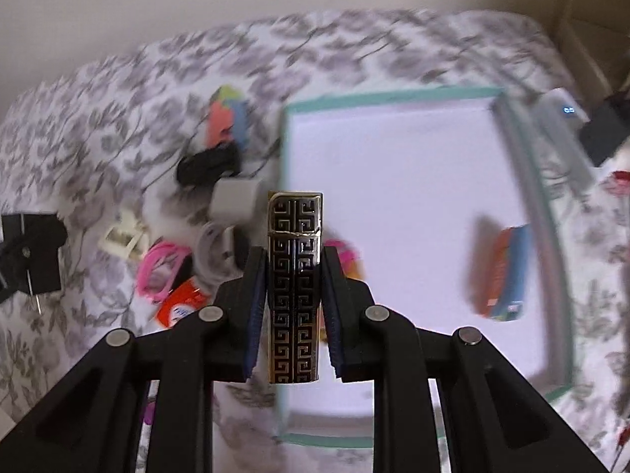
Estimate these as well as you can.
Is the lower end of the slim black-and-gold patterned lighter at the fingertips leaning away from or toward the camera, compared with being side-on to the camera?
away

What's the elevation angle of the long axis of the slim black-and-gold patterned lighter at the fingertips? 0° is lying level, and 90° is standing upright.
23°

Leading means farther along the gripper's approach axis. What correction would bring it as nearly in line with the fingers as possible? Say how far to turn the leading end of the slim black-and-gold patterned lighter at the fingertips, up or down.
turn it 69° down

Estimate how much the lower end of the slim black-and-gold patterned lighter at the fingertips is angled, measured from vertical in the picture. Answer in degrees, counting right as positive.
-1

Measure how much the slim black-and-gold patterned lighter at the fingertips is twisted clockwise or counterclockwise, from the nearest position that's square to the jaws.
0°

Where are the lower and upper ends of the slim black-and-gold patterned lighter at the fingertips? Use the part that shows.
x=293, y=384 and x=295, y=191

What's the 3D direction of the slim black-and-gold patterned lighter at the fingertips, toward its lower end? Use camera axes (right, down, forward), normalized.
[-0.01, 1.00, 0.09]

